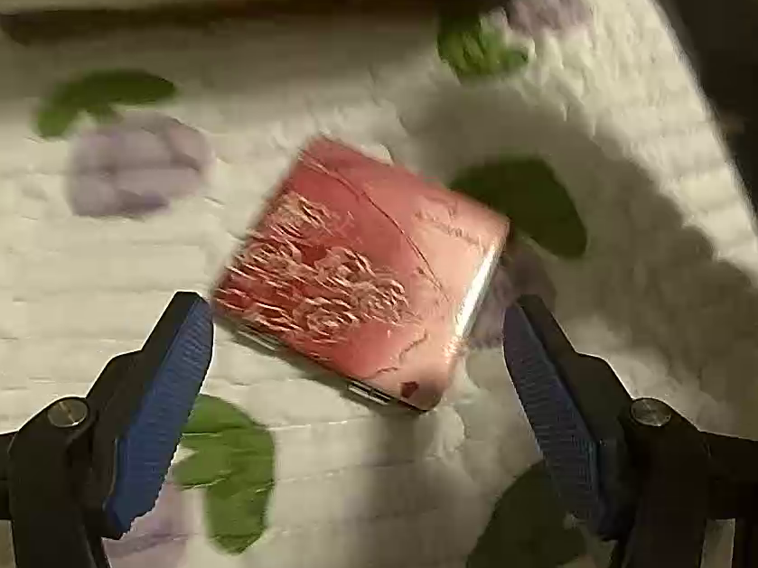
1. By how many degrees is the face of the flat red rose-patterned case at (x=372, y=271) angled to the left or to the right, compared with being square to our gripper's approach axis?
1 degree right.
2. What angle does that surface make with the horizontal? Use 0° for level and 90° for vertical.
4 degrees.
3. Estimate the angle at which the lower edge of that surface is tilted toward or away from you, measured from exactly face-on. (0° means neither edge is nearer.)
18 degrees toward.
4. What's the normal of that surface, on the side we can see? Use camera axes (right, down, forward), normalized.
[0.06, -0.29, -0.96]
